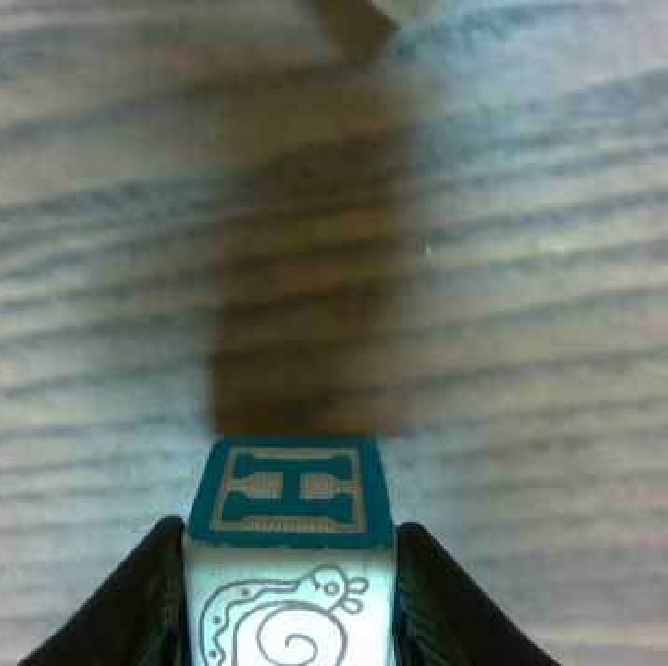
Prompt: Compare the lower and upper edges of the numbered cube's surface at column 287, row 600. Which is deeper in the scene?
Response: The lower edge.

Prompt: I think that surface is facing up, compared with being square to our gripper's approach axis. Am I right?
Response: Yep.

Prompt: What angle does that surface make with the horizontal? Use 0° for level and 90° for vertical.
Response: 11 deg.

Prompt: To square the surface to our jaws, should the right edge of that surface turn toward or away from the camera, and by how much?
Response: 0 deg.

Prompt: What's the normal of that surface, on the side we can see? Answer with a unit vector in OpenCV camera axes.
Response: (0.03, 0.18, -0.98)

